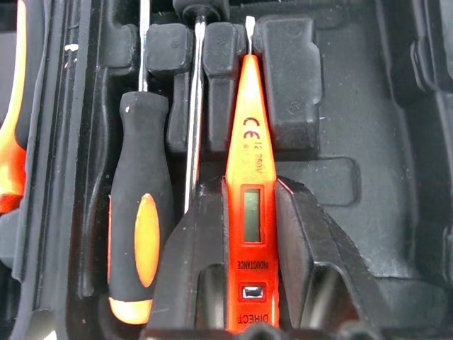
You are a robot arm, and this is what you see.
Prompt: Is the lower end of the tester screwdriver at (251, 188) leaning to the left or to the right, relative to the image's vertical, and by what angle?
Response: To the right by 2°.

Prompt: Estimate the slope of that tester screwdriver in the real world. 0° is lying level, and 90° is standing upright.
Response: 2°.

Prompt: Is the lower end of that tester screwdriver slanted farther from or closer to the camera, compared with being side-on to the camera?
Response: Closer to the camera.

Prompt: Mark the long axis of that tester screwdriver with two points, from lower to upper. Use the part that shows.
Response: (255, 331) and (247, 52)

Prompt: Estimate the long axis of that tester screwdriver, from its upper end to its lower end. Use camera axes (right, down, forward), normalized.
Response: [0.01, 0.98, -0.19]

